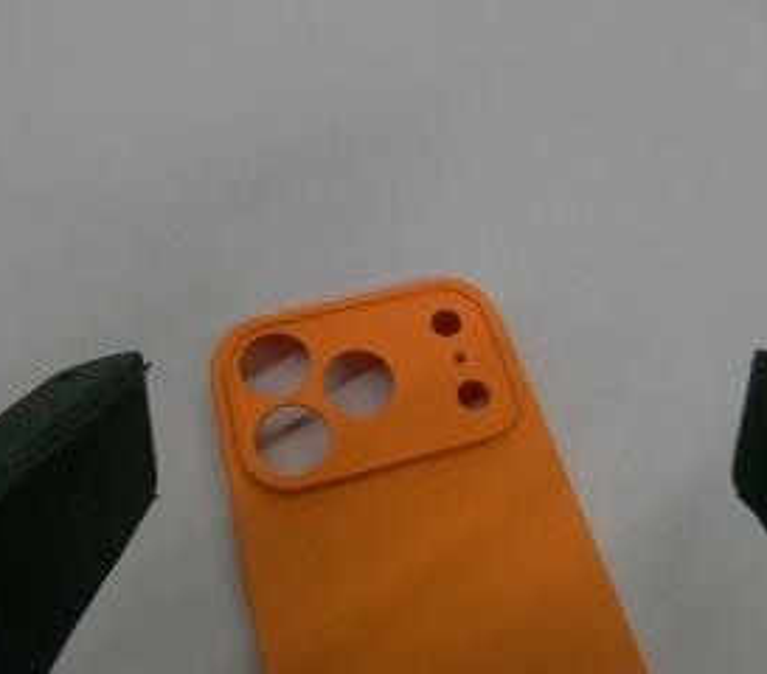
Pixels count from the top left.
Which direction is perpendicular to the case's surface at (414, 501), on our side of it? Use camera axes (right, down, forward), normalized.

x=0.06, y=-0.43, z=-0.90

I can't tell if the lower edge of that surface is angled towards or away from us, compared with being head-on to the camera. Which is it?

towards

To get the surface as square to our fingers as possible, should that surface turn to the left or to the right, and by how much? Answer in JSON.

{"turn": "left", "degrees": 4}

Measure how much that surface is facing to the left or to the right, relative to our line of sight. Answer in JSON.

{"direction": "right", "degrees": 6}

